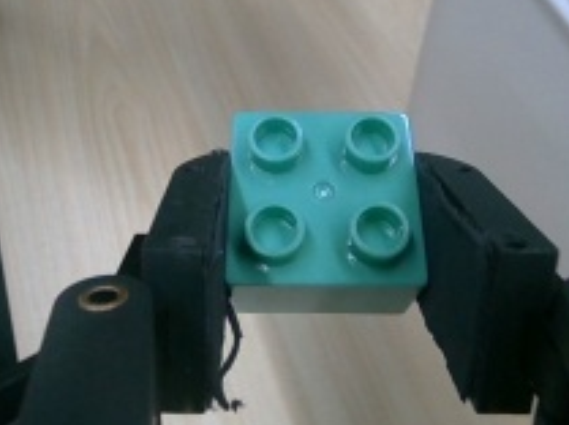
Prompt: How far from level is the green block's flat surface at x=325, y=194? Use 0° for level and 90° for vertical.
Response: 0 degrees

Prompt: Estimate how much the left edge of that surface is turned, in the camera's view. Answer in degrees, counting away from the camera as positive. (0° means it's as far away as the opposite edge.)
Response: -4

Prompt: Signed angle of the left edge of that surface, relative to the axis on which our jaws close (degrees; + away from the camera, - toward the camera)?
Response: 2

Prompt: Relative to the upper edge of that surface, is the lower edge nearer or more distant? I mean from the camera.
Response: nearer

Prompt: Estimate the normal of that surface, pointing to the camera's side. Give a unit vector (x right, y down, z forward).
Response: (0.00, -0.43, -0.91)

